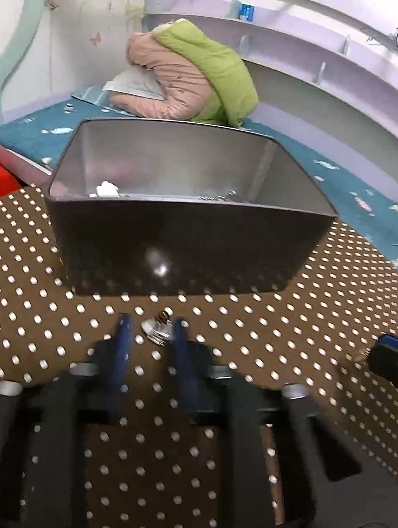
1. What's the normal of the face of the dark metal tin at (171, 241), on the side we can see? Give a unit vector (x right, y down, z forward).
x=0.17, y=0.79, z=-0.59
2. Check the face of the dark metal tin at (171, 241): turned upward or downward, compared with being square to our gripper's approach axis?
down
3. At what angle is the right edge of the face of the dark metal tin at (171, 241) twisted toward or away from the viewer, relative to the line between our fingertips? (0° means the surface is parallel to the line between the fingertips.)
3 degrees away
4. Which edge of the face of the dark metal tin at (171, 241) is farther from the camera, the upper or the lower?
lower
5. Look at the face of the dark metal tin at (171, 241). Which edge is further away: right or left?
right
